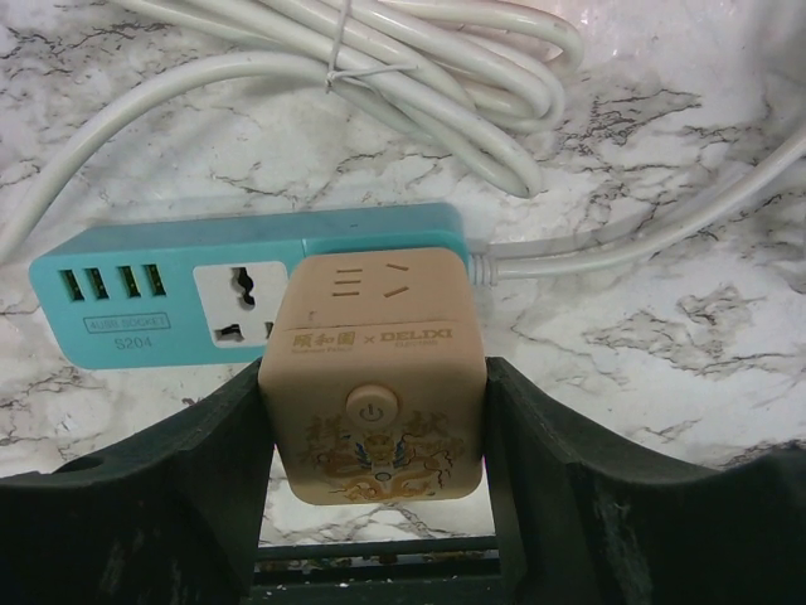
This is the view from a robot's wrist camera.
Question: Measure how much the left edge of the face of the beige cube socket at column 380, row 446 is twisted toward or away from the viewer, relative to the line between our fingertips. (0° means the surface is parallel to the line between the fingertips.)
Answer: toward by 1 deg

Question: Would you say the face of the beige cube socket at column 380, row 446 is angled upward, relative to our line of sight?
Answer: nope

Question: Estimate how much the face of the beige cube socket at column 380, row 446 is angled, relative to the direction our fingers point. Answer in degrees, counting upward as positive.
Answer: 20

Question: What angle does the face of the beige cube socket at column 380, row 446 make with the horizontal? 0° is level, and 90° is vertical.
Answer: 7 deg

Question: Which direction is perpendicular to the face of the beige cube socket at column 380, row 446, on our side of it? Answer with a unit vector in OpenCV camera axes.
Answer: [0.01, 0.48, -0.88]

